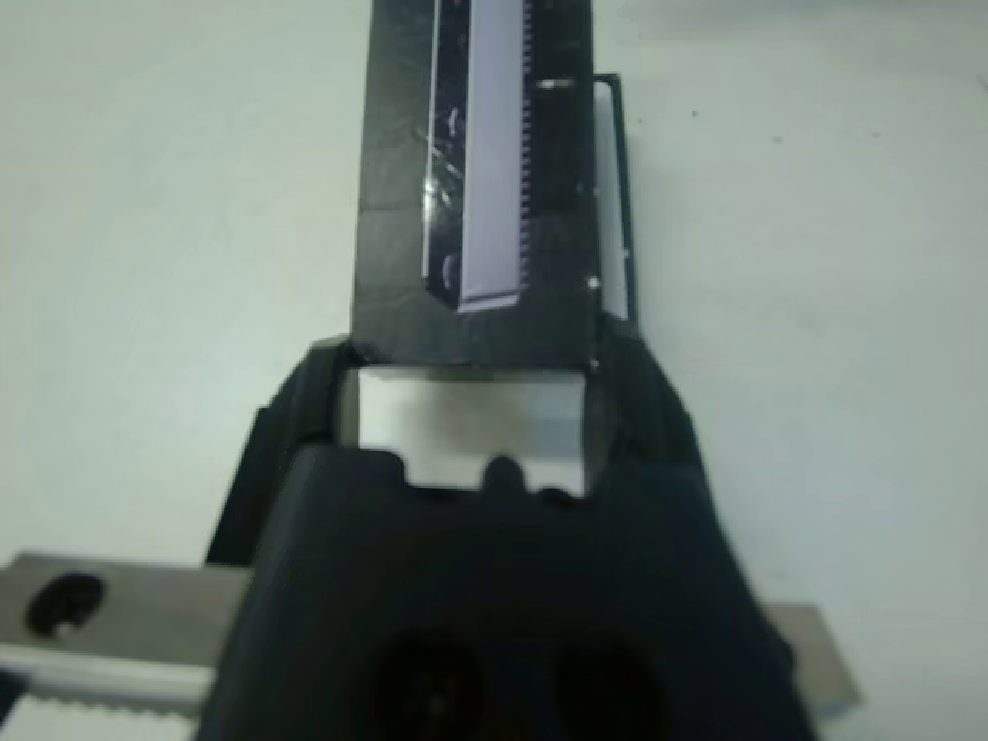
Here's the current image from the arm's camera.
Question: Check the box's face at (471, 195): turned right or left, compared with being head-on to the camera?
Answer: left

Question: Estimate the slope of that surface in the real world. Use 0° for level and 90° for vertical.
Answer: 14 degrees

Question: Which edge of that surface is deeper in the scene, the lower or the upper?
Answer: upper

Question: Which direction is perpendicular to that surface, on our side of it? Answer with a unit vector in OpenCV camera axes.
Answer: [-0.11, -0.14, -0.98]

